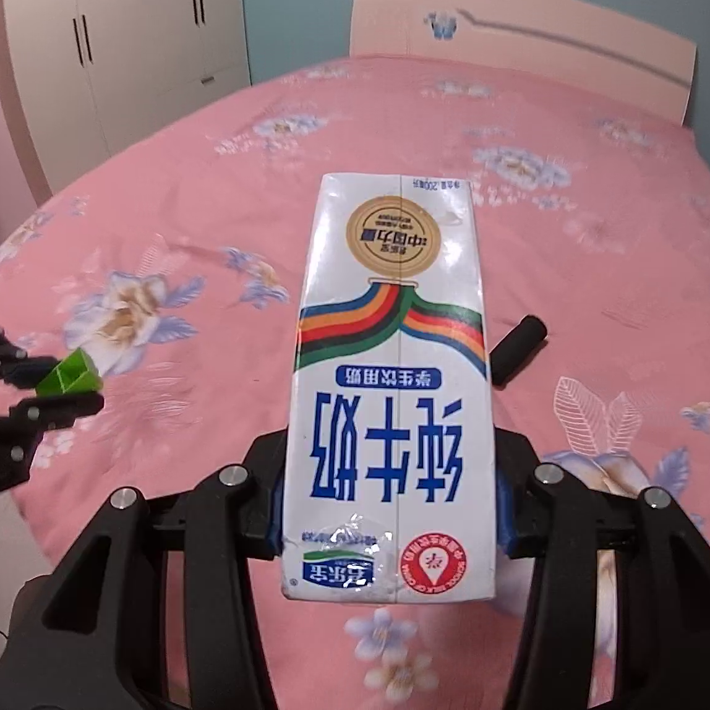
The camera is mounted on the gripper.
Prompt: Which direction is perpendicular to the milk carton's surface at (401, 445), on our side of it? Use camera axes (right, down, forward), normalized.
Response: [-0.06, -0.36, -0.93]

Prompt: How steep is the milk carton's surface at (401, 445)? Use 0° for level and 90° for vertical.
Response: 16°.

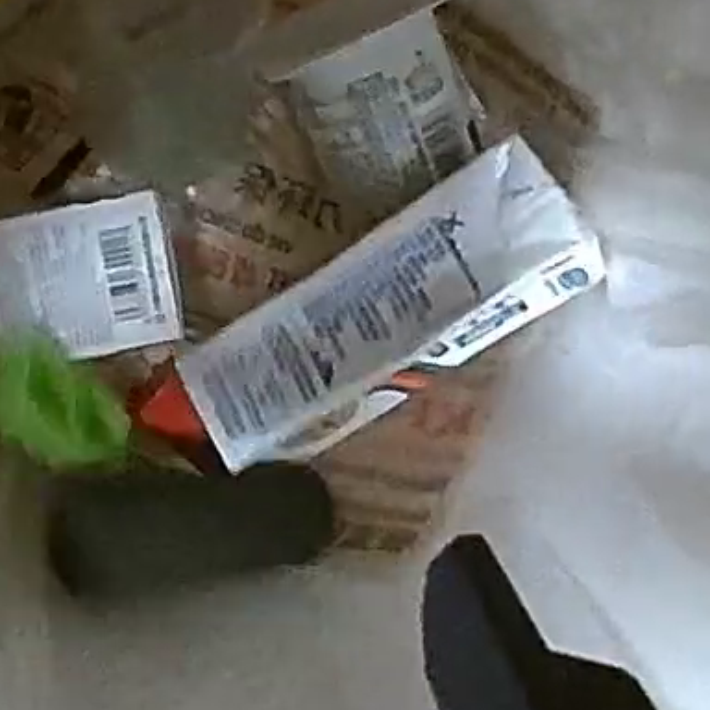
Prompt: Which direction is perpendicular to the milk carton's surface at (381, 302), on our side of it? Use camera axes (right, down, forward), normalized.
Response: [0.04, 0.09, -0.99]

